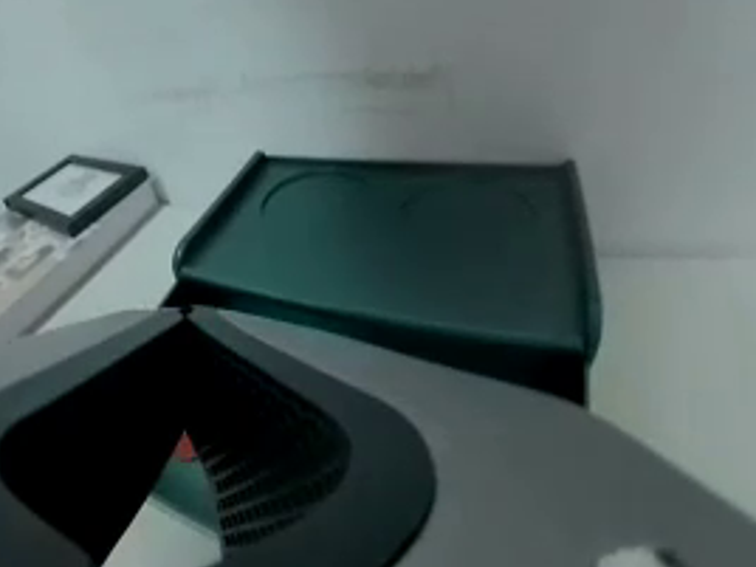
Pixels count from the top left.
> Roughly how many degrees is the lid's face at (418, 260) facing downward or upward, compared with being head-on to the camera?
41° up
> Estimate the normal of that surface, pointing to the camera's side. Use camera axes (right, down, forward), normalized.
x=-0.05, y=-0.62, z=-0.78
